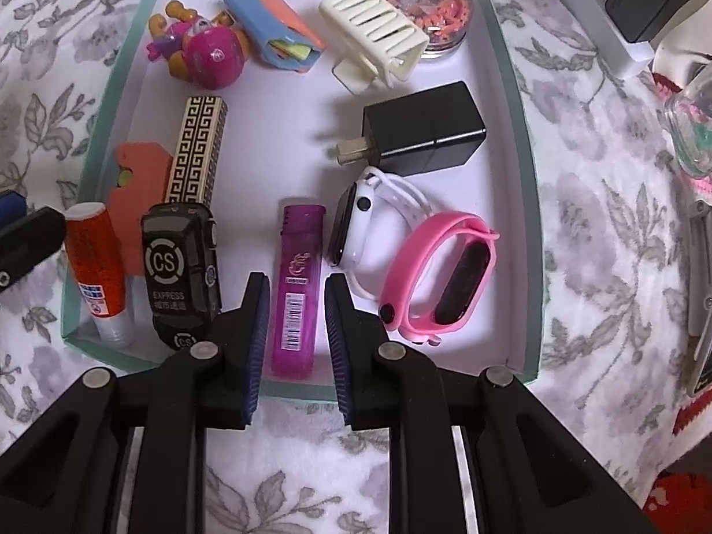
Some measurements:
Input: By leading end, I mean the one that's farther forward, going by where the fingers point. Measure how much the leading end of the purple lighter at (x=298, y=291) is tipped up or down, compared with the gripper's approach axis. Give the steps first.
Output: Ends: upper (x=303, y=204); lower (x=292, y=377)
Axis, lower to upper (right, down, forward): [0.03, -1.00, 0.08]
Fingers: [-0.17, -0.46, 0.87]
Result: 59° up
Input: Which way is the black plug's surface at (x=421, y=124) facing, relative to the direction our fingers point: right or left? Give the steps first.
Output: Normal (right, down, forward): [0.01, -0.05, -1.00]
Fingers: [-0.17, -0.46, 0.87]
Result: Left
